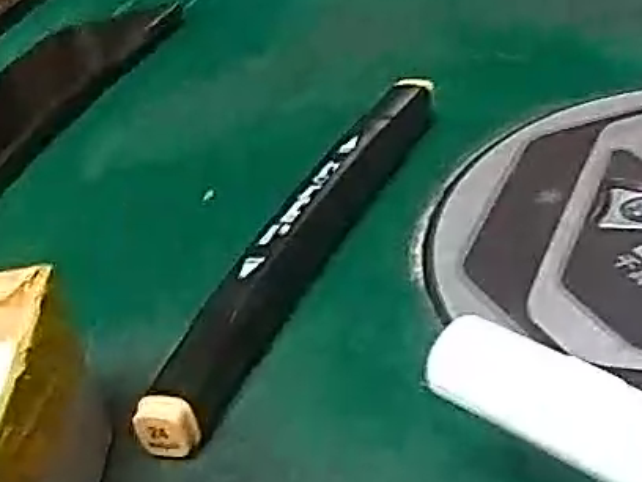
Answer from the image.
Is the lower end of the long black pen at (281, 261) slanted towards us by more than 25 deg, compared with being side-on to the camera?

yes

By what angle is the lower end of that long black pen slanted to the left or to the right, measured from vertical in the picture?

left by 36 deg

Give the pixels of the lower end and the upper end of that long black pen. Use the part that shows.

(156, 456) and (426, 81)

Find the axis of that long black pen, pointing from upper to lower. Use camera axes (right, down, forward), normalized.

(-0.38, 0.56, -0.73)

